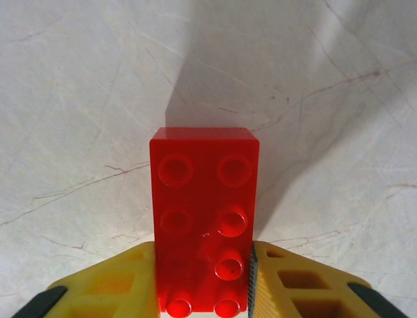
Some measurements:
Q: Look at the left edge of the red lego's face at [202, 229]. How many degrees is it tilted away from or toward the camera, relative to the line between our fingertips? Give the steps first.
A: Normal (right, down, forward): x=0.03, y=0.24, z=-0.97
Line between the fingertips: x=1.00, y=-0.01, z=0.02
Result: 1 deg toward.
